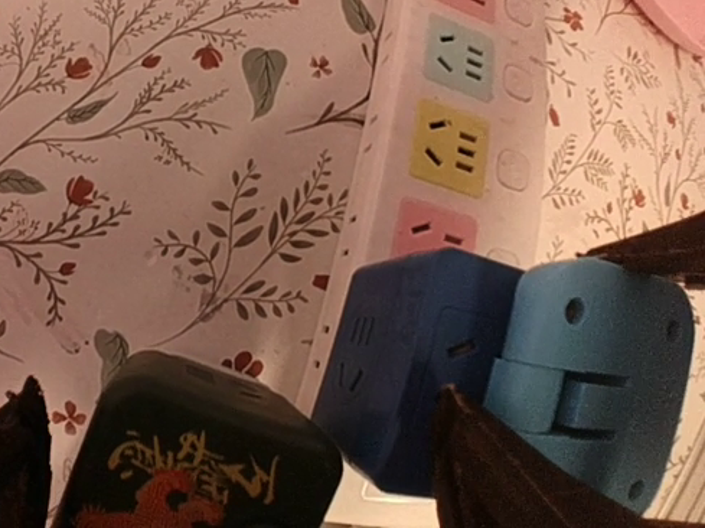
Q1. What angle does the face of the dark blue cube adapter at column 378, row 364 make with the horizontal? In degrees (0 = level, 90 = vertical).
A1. 87°

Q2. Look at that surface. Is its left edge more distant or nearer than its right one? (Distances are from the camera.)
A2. More distant

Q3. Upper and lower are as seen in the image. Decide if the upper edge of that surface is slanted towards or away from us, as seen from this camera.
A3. Away

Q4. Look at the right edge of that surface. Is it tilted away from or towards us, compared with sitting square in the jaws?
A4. Towards

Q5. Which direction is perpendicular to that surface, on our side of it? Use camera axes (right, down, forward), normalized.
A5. [-0.89, -0.30, -0.35]

